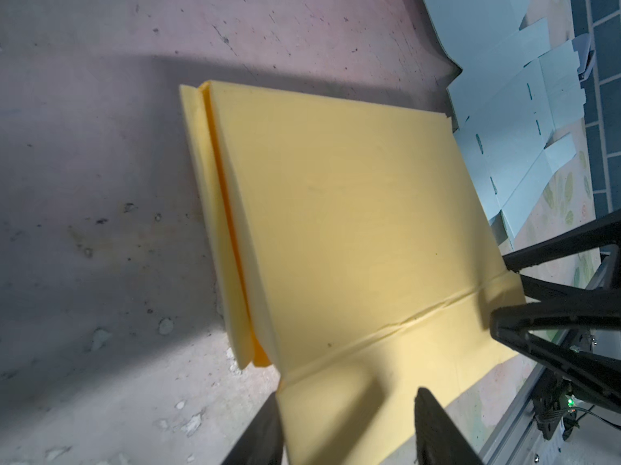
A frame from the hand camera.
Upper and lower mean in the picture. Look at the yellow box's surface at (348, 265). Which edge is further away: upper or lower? upper
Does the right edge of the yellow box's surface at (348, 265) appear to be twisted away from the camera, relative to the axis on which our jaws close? yes
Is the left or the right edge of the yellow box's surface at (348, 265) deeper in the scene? right
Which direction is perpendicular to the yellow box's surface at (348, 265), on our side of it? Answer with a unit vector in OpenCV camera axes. (0.37, -0.31, -0.88)
